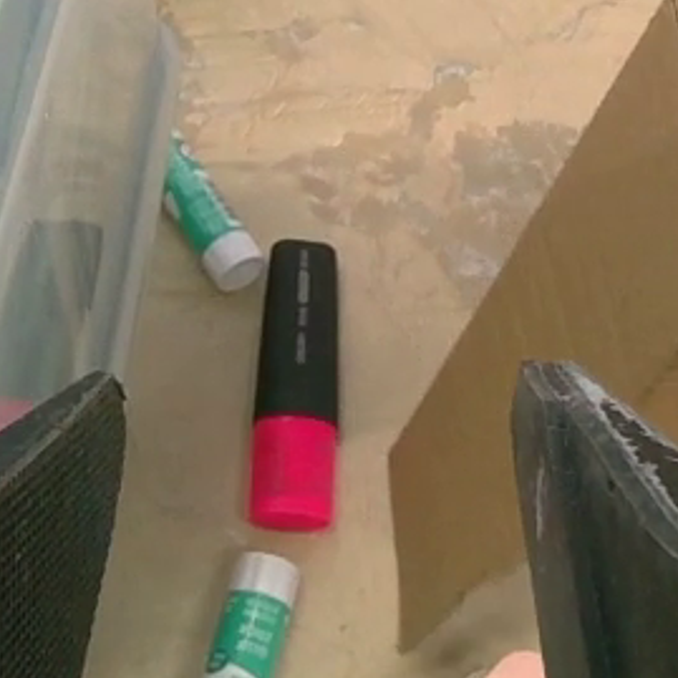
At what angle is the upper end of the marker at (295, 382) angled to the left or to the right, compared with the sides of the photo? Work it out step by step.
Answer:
Ends: upper (302, 240); lower (287, 529)
Result: 3 degrees right
